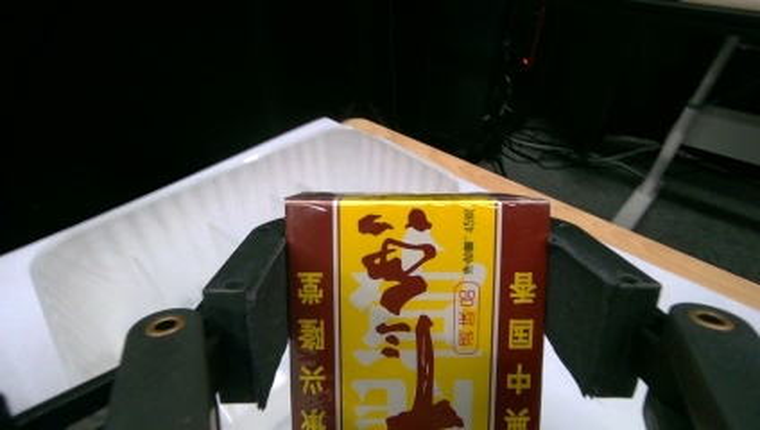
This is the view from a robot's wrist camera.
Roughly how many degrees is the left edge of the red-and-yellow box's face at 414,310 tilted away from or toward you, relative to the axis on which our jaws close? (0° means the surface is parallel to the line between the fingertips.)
Away from me by 1°.

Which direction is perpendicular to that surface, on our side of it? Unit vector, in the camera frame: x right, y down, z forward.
[0.00, 0.06, -1.00]

